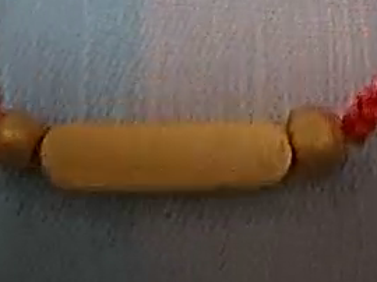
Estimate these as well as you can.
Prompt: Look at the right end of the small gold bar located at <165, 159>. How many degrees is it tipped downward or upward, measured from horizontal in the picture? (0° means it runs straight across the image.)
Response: 0°.

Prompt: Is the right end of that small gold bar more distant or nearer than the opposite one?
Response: Nearer.

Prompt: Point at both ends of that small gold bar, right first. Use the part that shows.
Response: <291, 155> and <39, 156>

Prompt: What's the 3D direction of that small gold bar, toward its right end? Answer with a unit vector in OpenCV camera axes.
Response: [0.99, -0.04, -0.13]

